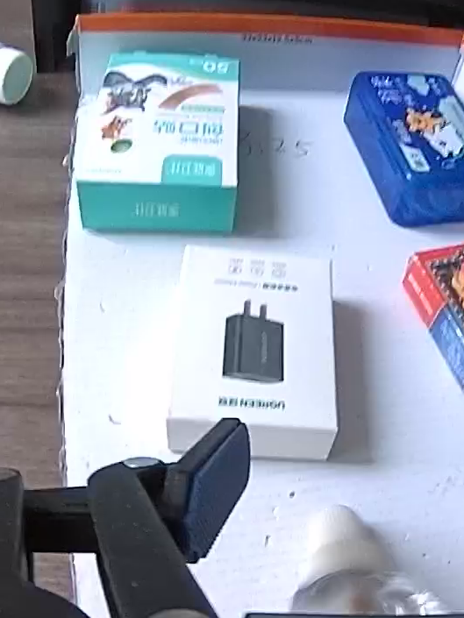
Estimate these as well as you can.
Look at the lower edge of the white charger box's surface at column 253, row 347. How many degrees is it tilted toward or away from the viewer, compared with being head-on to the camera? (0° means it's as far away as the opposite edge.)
Toward the viewer by 33 degrees

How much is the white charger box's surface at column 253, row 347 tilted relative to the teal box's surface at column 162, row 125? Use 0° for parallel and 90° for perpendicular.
0 degrees

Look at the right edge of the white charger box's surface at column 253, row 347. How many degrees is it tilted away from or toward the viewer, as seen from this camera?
Away from the viewer by 5 degrees

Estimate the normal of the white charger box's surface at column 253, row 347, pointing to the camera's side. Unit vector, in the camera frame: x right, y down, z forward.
(0.05, -0.58, -0.81)

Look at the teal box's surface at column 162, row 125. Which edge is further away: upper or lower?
The upper edge

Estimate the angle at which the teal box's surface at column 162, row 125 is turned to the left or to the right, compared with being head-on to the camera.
0 degrees

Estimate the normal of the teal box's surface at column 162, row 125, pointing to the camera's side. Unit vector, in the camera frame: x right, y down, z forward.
(0.06, -0.58, -0.81)

